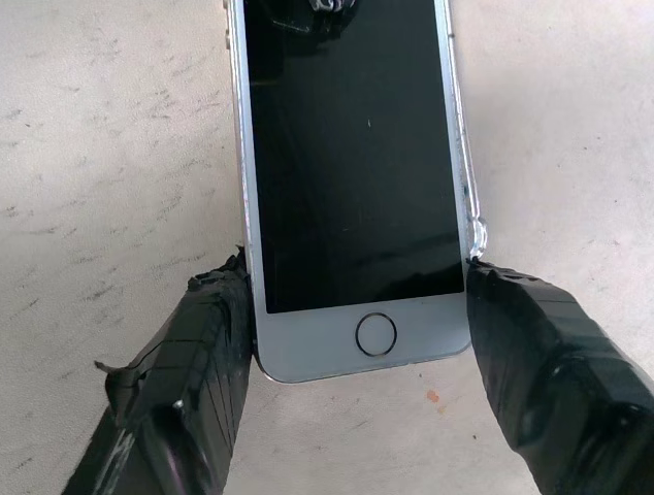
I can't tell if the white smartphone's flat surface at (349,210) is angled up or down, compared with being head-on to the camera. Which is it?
Up.
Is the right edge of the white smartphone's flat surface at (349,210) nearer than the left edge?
No.
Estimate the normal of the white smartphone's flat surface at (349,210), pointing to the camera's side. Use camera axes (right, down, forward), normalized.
[0.21, -0.07, -0.97]
